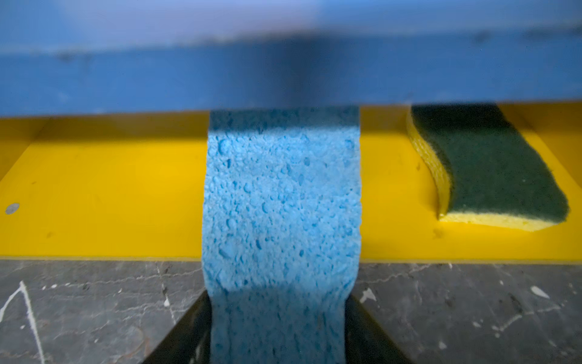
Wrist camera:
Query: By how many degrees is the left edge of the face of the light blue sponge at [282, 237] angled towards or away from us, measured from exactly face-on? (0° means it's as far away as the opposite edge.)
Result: Away from us by 3°.
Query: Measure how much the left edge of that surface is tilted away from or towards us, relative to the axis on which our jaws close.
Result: Away from us by 4°.
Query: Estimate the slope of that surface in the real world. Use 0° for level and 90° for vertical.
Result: 23°.
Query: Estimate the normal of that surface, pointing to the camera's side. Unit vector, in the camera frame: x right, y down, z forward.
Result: [-0.01, -0.12, -0.99]
